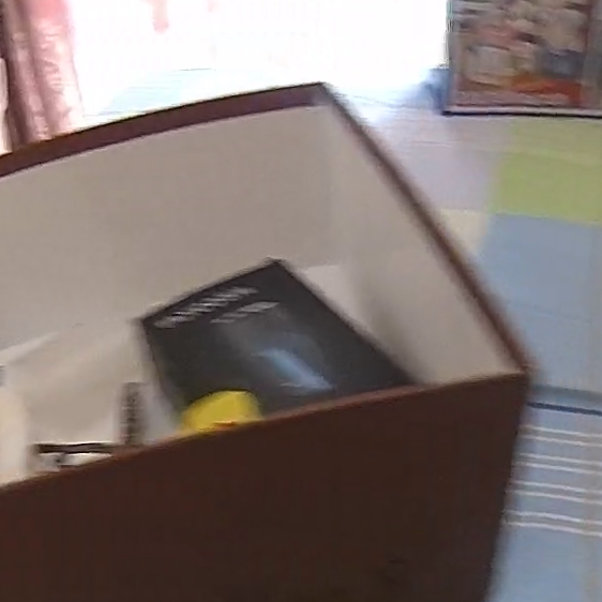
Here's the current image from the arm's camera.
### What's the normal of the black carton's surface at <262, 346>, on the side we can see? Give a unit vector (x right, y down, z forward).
x=-0.10, y=-0.81, z=-0.58

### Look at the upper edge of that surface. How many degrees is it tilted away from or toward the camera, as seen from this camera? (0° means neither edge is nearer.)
51 degrees away.

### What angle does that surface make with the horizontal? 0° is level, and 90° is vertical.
0 degrees.

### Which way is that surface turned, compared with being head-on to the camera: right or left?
Left.

